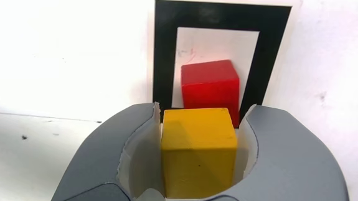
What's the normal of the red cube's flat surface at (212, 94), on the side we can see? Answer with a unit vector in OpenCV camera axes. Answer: (-0.04, 0.45, -0.89)
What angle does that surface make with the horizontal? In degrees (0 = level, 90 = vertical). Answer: 2 degrees.
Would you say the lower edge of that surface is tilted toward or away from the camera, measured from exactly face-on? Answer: Away from the camera.
